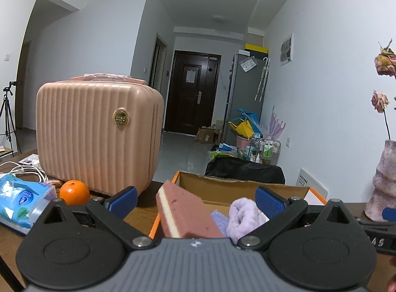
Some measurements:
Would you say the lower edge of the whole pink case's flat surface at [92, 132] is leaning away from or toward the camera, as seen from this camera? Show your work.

Normal (right, down, forward): x=-0.04, y=0.24, z=-0.97
Result: Away

